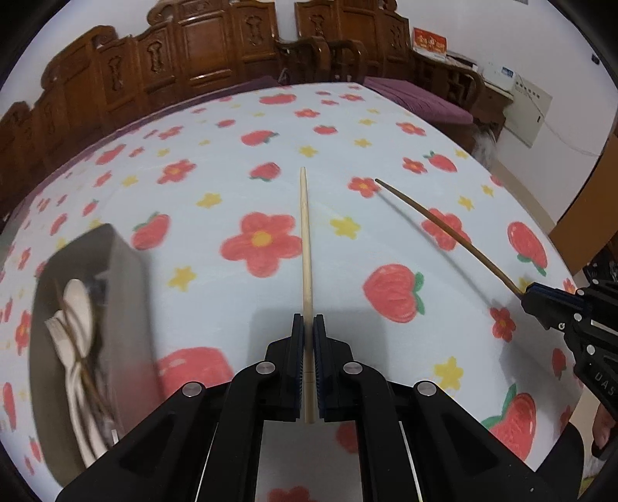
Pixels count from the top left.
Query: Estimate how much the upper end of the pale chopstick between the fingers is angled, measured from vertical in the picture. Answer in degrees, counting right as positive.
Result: -2
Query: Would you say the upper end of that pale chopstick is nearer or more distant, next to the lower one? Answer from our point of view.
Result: more distant
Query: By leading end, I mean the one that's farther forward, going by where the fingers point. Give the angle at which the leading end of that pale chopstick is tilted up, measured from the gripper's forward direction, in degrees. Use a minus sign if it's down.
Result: 42
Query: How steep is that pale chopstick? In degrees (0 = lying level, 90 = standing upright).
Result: 0°
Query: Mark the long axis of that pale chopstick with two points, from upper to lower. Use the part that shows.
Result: x=303, y=167 and x=311, y=423
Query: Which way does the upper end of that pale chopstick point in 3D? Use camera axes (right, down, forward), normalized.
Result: x=-0.03, y=-0.81, z=0.58
